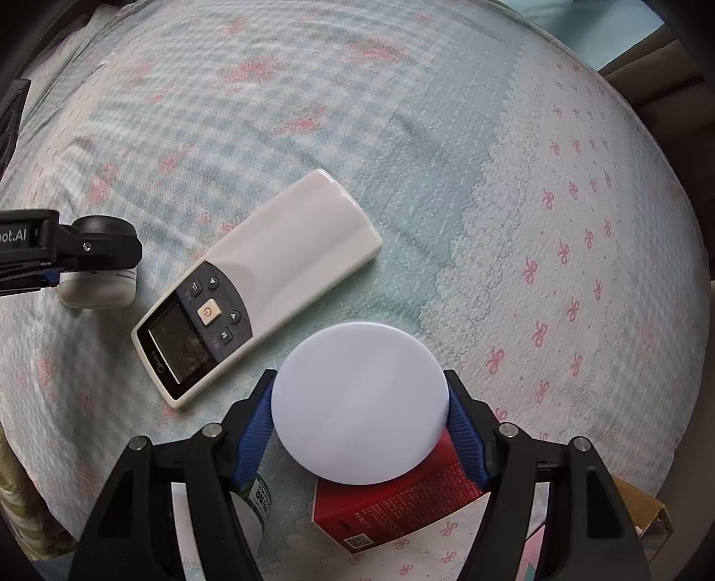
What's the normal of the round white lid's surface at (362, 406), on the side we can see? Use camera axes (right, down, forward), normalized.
(0.02, -0.08, -1.00)
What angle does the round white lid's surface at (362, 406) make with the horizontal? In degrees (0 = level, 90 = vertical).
1°.
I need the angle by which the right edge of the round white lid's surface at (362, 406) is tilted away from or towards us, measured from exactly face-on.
Away from us by 2°.
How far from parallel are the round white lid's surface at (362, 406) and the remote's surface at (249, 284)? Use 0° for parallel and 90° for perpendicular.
1°.
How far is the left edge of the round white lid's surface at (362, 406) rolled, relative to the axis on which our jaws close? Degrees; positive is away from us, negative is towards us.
-1
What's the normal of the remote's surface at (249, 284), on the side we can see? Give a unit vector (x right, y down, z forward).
(0.02, -0.06, -1.00)
